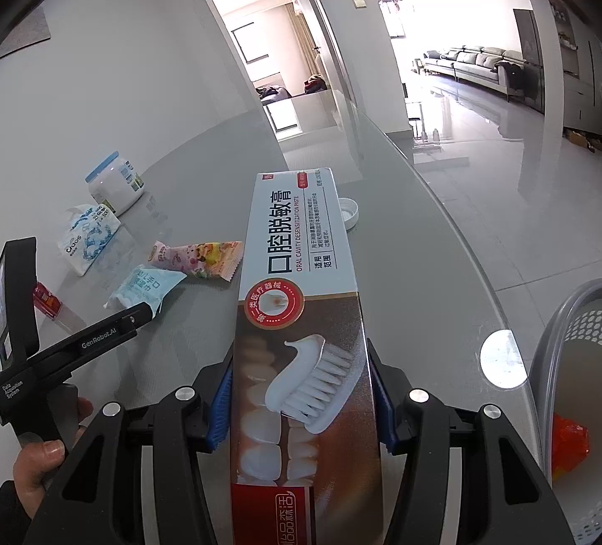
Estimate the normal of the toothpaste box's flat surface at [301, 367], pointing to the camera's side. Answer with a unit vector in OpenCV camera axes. [-0.07, -0.59, -0.81]
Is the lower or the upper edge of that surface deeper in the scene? Upper
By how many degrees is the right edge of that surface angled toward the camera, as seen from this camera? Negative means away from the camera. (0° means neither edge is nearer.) 4
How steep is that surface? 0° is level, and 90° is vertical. 15 degrees
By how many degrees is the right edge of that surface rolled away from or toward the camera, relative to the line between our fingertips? Toward by 4 degrees
